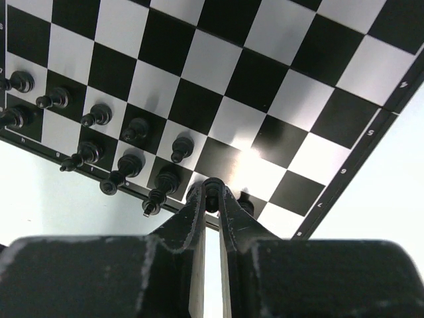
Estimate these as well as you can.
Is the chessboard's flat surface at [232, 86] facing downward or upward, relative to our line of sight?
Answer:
Downward.
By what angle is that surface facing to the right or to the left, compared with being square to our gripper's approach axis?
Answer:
9° to the left.
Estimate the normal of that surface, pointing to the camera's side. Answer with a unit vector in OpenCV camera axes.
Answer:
(-0.16, 0.41, -0.90)
